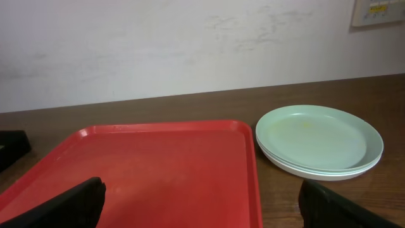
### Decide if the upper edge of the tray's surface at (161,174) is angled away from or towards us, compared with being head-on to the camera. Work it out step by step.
Normal (right, down, forward): x=-0.13, y=-0.87, z=-0.48
Result: away

